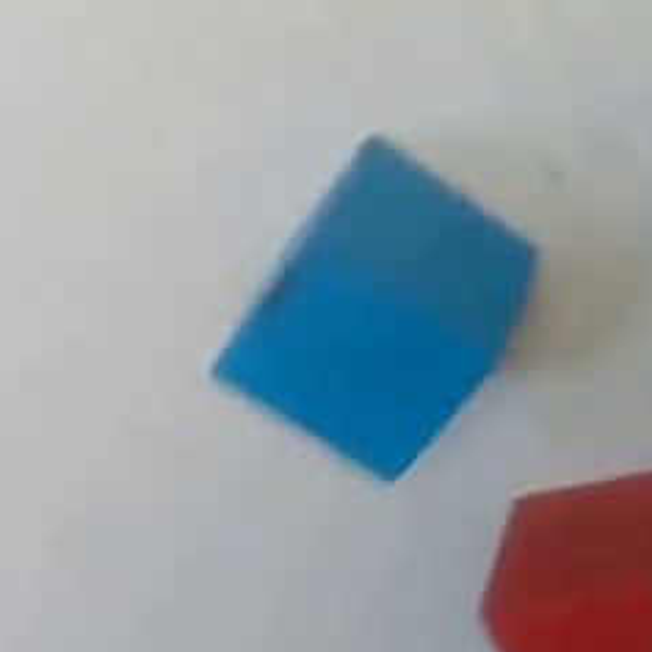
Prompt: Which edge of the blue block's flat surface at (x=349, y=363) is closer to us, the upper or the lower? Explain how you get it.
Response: Normal (right, down, forward): [-0.27, 0.55, -0.79]
Result: upper

